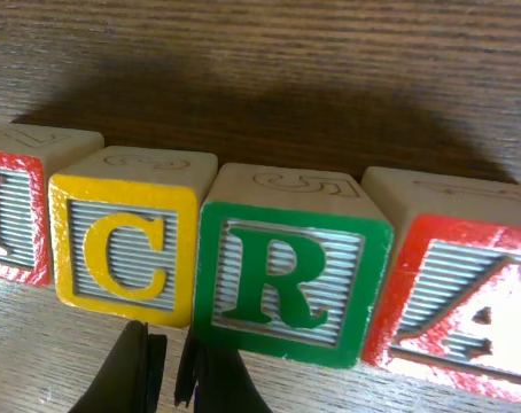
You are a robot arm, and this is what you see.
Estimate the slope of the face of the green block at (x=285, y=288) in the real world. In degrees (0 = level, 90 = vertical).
2 degrees

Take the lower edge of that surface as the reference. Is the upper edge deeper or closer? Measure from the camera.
Closer

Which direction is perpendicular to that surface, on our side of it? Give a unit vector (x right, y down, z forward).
[0.01, 0.30, -0.95]

